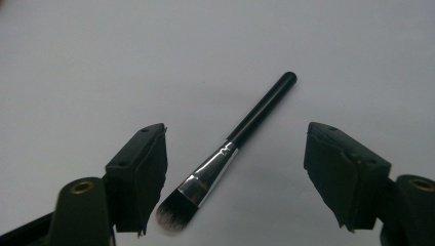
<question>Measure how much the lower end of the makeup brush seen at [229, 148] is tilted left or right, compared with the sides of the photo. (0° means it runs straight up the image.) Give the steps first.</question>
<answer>Ends: lower [163, 228]; upper [293, 72]
Result: left by 40 deg</answer>
